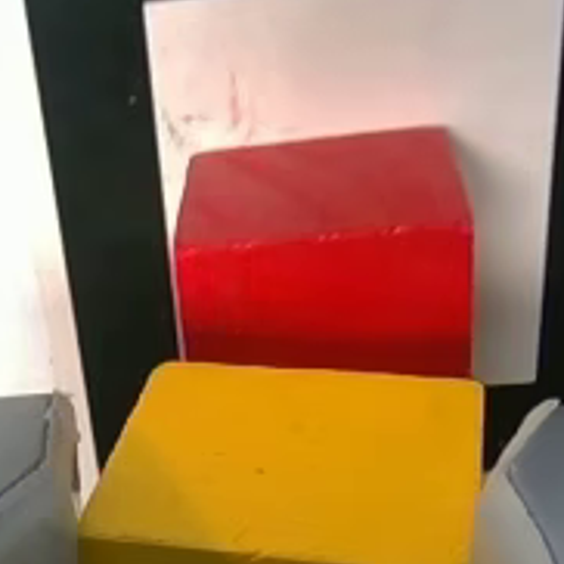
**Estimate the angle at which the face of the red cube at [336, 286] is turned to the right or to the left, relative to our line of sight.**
to the right by 3°

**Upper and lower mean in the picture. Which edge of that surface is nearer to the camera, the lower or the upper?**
the upper edge

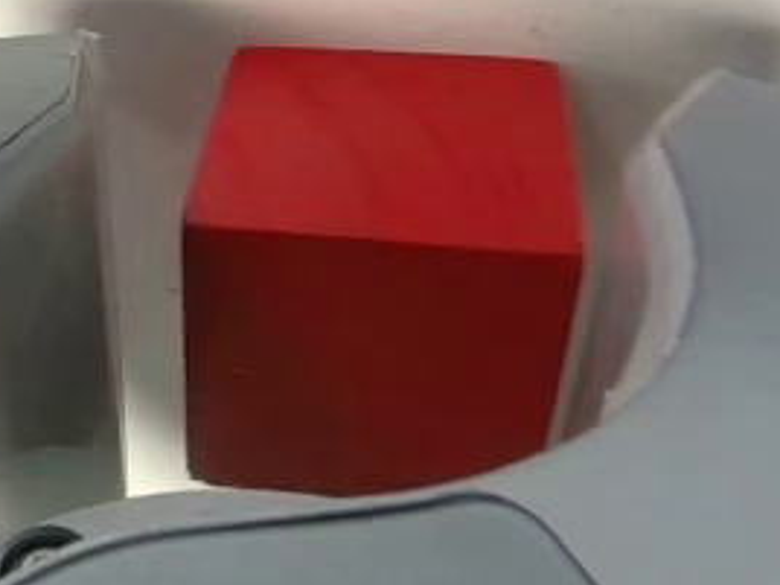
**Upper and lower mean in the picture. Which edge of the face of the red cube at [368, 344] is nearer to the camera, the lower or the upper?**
the upper edge

